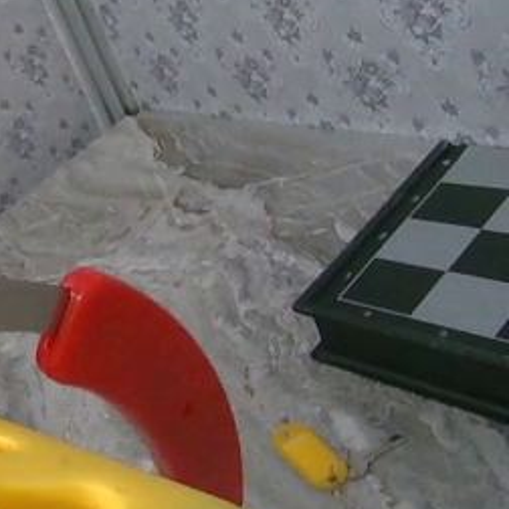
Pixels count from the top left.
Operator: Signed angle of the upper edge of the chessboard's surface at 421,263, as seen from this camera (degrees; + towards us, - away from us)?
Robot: -51
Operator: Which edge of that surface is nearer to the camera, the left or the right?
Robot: right
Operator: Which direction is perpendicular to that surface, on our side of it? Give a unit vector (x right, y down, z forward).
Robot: (-0.26, -0.76, -0.59)
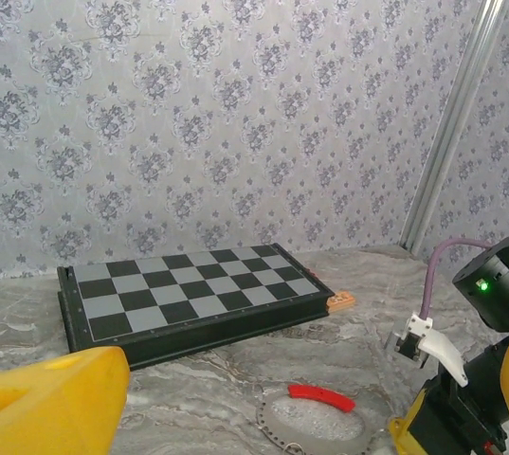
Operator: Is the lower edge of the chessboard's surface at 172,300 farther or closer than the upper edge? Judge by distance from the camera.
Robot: closer
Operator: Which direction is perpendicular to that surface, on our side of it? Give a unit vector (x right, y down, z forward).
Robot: (0.16, -0.90, -0.40)
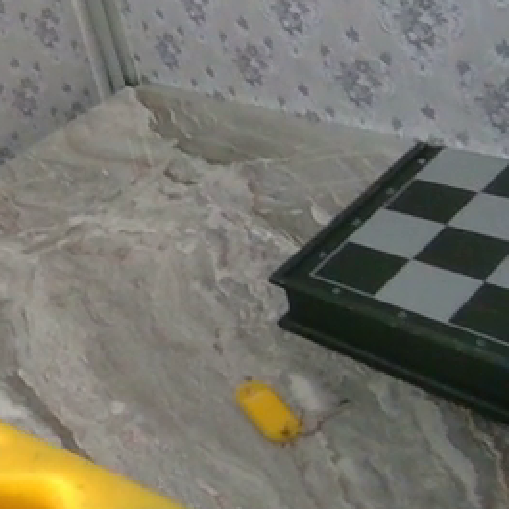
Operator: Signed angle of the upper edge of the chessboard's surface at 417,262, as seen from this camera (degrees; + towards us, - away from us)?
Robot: -50
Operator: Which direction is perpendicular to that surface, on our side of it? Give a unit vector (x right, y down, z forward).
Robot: (-0.13, -0.77, -0.62)
